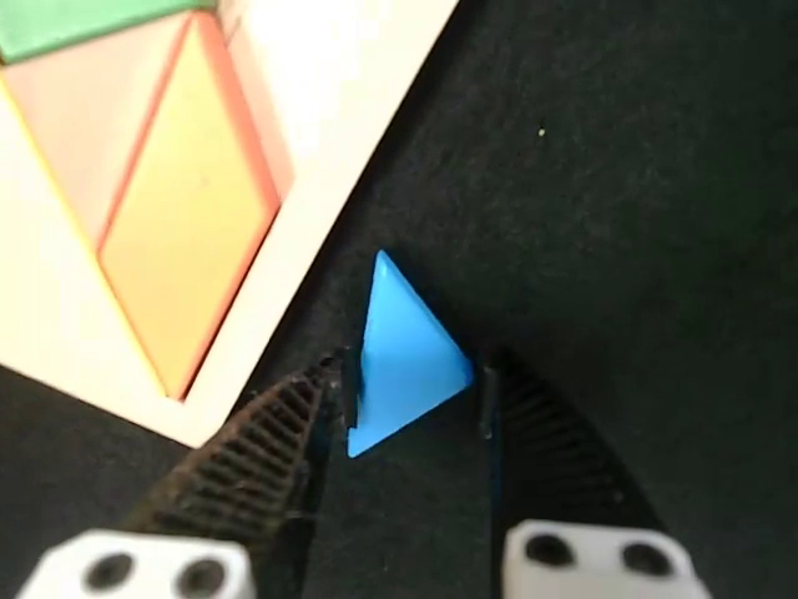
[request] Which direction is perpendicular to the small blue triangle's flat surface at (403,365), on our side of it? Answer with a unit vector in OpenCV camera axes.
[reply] (-0.03, 0.31, -0.95)
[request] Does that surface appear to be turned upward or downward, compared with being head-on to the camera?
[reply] downward
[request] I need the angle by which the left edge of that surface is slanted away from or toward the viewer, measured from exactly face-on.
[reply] away from the viewer by 1 degree
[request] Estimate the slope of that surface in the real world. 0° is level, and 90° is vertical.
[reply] 7 degrees
